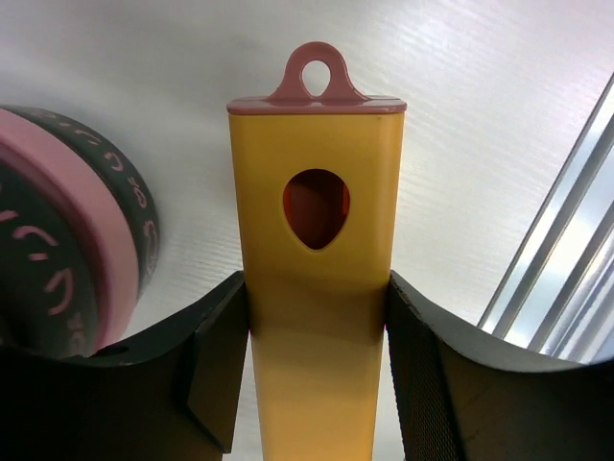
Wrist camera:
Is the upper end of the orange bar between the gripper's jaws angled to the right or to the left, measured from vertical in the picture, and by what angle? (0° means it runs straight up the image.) 0 degrees.
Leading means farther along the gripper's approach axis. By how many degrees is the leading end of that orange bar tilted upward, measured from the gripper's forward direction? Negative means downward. 60
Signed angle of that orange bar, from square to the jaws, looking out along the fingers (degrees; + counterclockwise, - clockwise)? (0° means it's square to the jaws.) 0
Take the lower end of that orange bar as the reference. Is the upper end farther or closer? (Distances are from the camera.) Closer.
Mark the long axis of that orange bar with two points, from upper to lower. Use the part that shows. (x=313, y=43) and (x=314, y=460)
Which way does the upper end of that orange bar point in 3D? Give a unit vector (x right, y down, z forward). x=-0.01, y=-0.94, z=-0.34
